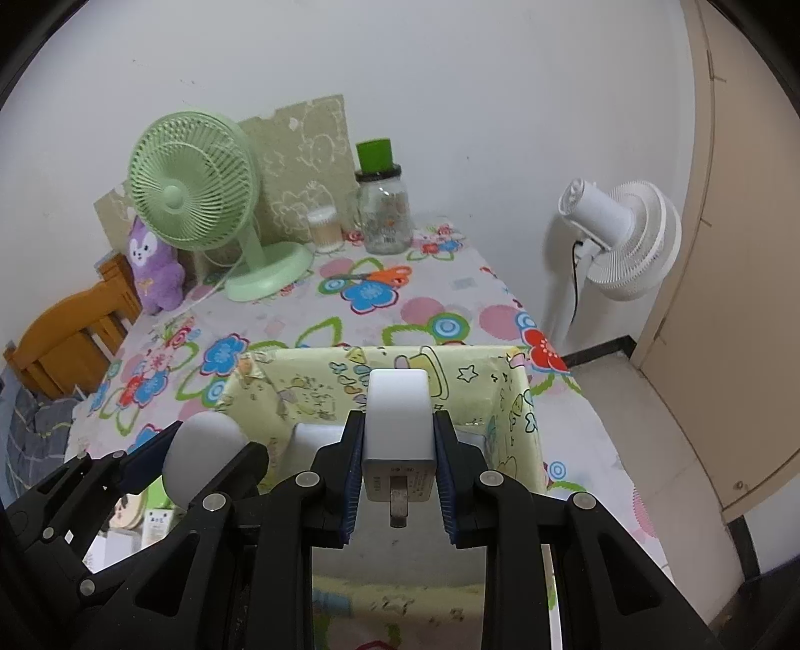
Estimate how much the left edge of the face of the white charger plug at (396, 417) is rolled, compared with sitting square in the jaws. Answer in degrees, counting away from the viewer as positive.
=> 1
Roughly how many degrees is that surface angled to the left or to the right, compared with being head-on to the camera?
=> To the left by 1 degree.
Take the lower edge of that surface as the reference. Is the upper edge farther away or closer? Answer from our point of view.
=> Farther away.
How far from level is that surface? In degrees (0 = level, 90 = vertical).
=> 6 degrees.
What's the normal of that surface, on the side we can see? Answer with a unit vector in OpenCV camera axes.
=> (-0.01, -0.76, -0.65)
